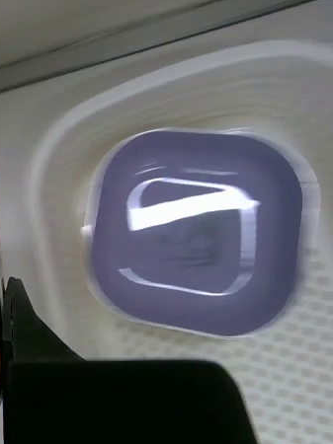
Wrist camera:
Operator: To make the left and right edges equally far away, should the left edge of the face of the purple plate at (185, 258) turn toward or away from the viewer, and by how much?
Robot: Turn it 6° away from the viewer
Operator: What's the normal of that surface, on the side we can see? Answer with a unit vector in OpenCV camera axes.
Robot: (0.07, -0.13, -0.99)
